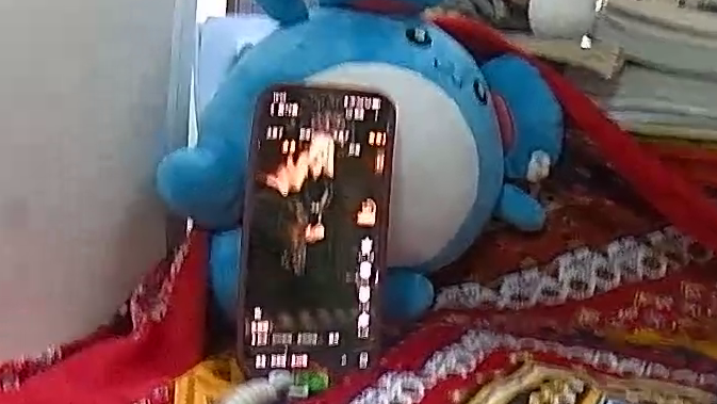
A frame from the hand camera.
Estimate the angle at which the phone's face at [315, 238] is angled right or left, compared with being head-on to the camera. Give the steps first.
Normal (right, down, forward): x=0.17, y=-0.25, z=-0.95
Result: right by 7°
